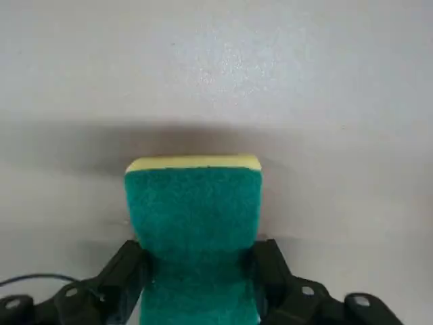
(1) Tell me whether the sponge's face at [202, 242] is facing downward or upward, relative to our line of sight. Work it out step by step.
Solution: Normal (right, down, forward): [0.02, 0.24, -0.97]
Result: Down.
